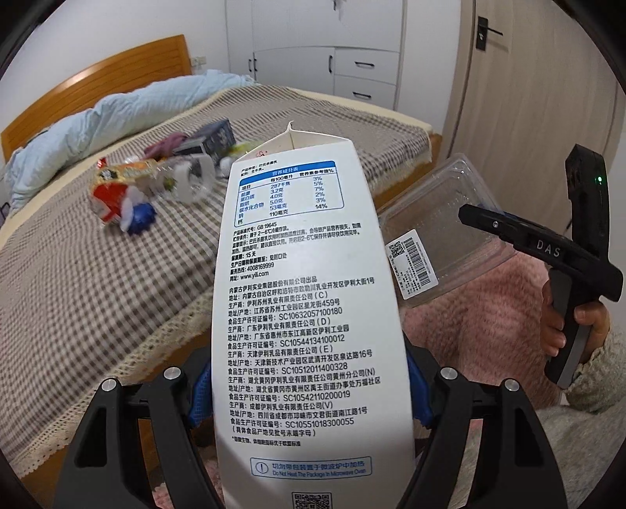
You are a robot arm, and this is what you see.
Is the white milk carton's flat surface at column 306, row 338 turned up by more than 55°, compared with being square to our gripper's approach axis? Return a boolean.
False

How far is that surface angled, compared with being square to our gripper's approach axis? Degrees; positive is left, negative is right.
12

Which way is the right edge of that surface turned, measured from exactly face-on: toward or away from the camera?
Toward the camera.

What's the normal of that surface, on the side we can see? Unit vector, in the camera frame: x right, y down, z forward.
x=-0.13, y=-0.45, z=-0.88

